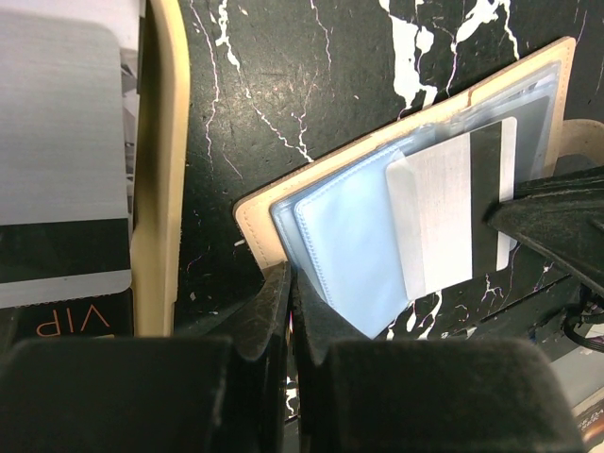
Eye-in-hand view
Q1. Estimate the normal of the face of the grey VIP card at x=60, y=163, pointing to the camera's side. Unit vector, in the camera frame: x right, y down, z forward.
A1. [0.44, 0.46, -0.77]

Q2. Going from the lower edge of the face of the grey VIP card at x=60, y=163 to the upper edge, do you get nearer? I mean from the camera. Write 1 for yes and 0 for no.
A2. 1

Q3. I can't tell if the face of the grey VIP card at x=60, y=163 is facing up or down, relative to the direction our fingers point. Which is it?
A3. up

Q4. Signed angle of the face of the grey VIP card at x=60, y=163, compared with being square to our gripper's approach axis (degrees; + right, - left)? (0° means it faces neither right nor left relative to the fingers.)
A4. 27

